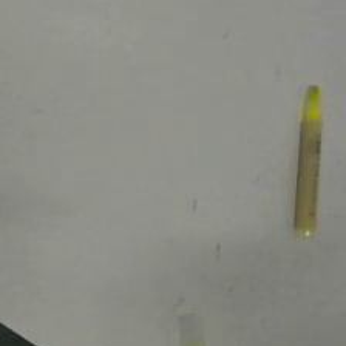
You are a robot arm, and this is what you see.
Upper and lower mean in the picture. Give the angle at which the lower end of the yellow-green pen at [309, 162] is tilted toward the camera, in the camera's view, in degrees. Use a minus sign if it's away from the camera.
7
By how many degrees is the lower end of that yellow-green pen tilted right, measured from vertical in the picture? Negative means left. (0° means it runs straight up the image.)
-4
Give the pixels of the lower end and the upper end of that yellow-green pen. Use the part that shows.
[304, 235] and [314, 87]
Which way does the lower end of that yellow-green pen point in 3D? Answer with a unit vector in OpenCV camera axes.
x=-0.05, y=0.99, z=-0.11
